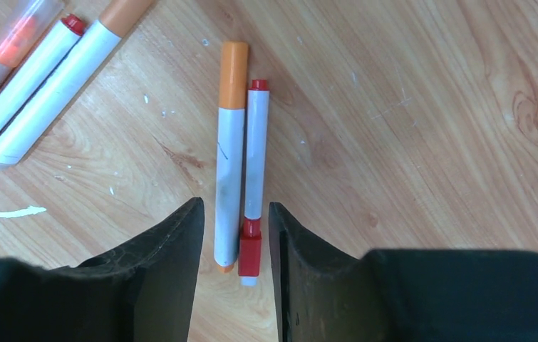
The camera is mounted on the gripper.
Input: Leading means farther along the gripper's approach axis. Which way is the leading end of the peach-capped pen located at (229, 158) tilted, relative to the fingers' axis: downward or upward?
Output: Up.
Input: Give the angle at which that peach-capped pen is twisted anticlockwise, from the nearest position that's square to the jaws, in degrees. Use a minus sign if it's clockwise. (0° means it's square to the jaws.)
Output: -5
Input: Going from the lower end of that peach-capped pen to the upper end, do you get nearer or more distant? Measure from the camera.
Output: Nearer.
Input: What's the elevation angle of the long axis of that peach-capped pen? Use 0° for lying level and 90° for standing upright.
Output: 0 degrees.
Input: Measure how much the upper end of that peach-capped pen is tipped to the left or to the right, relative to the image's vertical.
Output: 2 degrees right.
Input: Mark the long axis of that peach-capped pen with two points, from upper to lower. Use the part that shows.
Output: (234, 41) and (225, 272)
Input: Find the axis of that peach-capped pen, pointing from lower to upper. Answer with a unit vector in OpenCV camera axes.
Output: [0.08, -0.95, -0.31]
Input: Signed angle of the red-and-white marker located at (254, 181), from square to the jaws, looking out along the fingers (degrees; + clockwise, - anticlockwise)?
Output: 4
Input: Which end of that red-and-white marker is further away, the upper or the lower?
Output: Lower.
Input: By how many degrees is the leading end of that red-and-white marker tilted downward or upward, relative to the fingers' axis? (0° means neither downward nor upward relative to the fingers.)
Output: 56 degrees up.
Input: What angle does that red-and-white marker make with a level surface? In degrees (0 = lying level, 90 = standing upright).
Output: 2 degrees.
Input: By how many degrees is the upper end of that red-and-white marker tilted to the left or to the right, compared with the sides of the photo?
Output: 3 degrees right.
